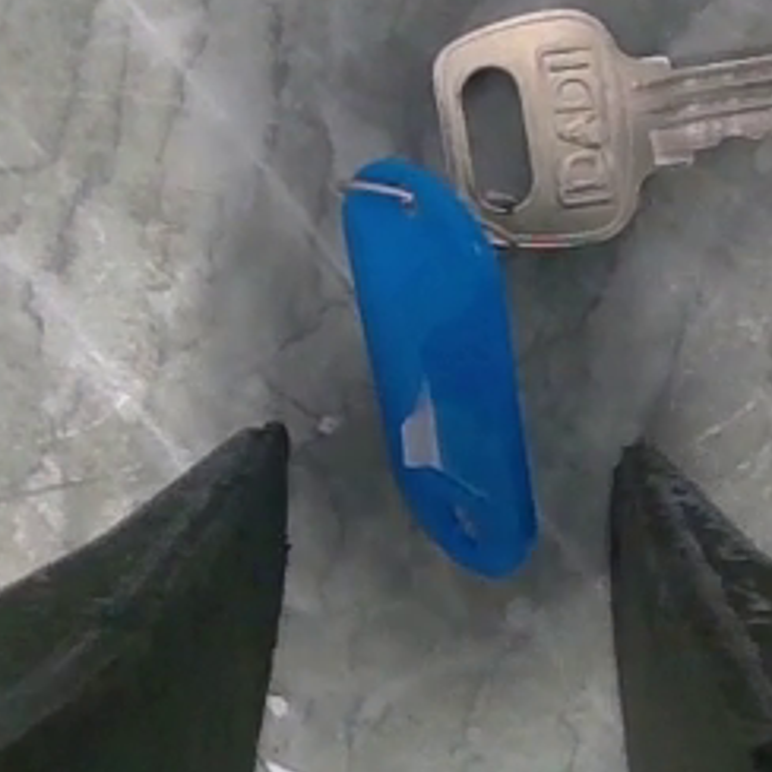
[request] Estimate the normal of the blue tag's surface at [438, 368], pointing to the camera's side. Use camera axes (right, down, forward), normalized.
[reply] x=-0.74, y=0.44, z=-0.50
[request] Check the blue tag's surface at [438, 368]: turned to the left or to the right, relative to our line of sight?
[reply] to the left
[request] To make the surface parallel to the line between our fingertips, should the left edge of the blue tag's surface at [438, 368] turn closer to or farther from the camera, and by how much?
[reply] turn it closer to the camera by 44 degrees
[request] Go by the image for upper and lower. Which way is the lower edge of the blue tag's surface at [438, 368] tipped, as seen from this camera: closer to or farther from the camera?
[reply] farther from the camera
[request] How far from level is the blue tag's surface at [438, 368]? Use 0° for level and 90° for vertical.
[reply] 50 degrees
